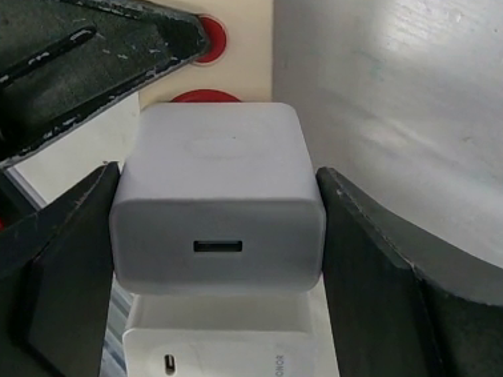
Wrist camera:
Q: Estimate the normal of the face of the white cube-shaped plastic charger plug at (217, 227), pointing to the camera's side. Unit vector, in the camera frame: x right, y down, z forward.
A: (0.04, 0.44, -0.90)
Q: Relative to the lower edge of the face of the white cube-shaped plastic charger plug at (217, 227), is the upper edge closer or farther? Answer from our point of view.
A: Closer.
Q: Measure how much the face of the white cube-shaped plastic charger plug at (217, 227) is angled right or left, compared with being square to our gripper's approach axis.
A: 0°.
